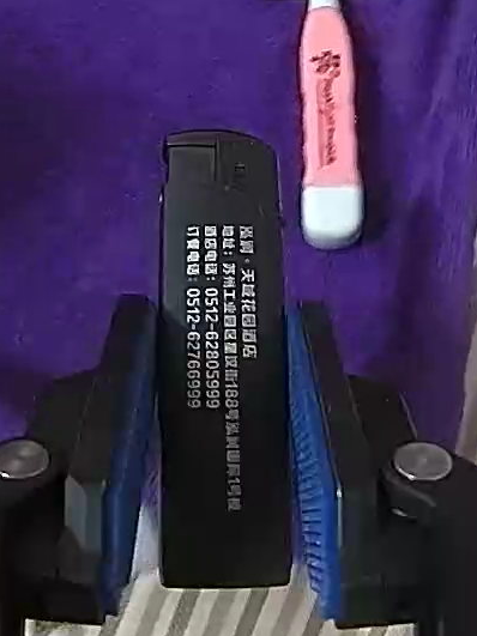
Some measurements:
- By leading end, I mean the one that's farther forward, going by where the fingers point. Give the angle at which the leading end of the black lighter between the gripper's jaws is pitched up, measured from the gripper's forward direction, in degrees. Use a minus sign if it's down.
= 50
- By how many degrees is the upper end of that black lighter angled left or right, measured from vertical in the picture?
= left by 2°
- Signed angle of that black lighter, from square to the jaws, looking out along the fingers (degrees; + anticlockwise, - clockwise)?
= 2
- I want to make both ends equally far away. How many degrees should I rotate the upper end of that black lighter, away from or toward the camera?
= turn it toward the camera by 8°
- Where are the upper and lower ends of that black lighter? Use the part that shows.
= [216, 131] and [228, 589]
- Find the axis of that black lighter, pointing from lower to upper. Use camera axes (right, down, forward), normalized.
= [-0.03, -0.98, 0.18]
